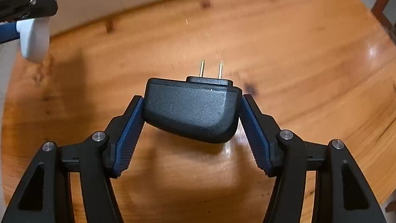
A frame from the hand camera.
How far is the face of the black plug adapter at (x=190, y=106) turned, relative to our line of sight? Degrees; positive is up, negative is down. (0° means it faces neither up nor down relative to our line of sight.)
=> 8
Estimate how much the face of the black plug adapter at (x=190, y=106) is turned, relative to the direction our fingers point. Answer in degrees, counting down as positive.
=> -40
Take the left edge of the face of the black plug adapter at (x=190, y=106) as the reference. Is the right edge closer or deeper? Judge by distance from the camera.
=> Closer.
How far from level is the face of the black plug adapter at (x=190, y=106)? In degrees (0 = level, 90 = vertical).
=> 11°.
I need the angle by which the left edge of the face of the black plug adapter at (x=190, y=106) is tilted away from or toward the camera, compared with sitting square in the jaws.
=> Away by 11°.
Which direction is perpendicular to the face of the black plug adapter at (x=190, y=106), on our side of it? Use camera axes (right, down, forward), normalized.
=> [-0.16, -0.11, -0.98]
